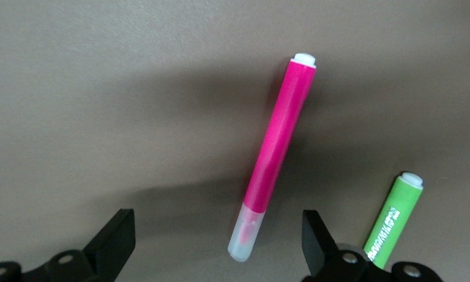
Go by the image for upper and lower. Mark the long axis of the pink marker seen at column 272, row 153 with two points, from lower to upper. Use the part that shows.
column 236, row 260 and column 306, row 53

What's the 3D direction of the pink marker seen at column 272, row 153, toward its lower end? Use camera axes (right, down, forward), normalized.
[-0.27, 0.90, 0.33]

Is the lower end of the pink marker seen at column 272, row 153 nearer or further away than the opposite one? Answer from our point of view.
Further away.

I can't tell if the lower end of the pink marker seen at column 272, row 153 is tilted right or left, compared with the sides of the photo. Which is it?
Left.

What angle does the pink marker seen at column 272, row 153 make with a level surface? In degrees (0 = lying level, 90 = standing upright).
1°.

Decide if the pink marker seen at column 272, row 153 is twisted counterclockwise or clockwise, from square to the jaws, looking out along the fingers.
Clockwise.

